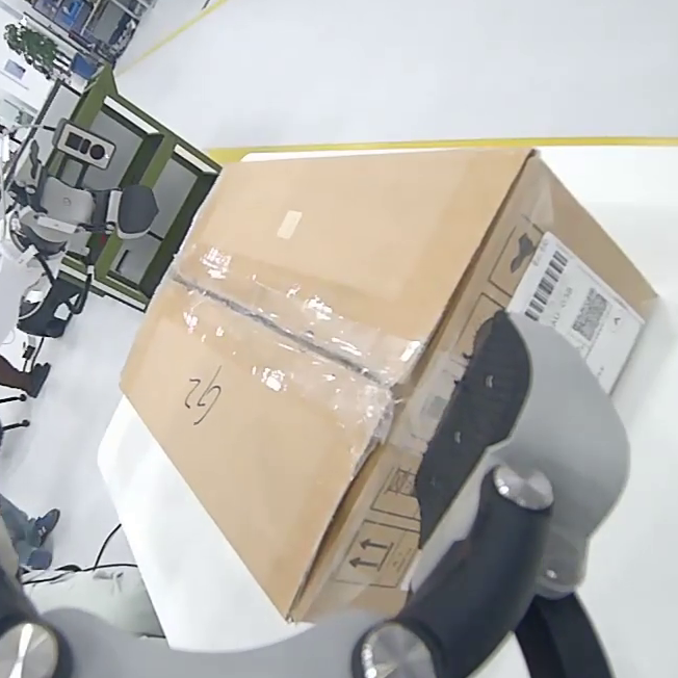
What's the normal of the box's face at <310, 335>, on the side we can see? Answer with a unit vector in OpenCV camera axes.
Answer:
(-0.65, -0.32, -0.69)
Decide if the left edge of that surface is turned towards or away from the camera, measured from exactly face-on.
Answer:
away
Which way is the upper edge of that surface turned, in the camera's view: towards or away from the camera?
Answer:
away
